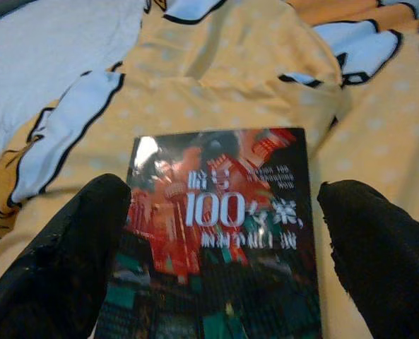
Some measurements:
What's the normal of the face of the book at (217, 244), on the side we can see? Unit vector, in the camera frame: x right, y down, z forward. x=-0.28, y=-0.44, z=-0.85
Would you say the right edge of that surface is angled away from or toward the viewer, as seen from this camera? Toward.
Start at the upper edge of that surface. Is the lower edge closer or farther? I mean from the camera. Closer.
